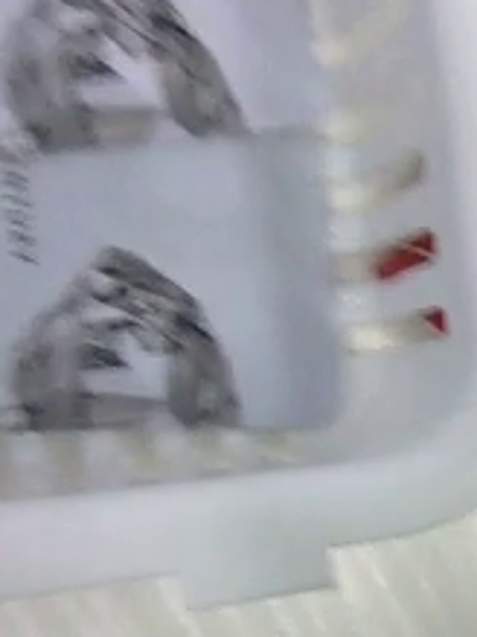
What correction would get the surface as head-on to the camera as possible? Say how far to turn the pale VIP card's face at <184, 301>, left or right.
Turn it left by 10 deg.
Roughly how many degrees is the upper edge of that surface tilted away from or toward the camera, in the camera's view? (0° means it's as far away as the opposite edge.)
Away from the camera by 7 deg.
